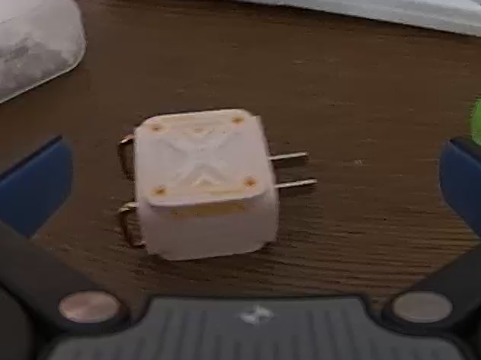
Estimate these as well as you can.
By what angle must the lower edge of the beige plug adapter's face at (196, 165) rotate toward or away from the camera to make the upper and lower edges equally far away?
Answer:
turn it 40° away from the camera
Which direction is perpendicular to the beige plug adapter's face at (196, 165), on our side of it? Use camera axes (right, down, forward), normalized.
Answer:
x=-0.02, y=-0.63, z=-0.78
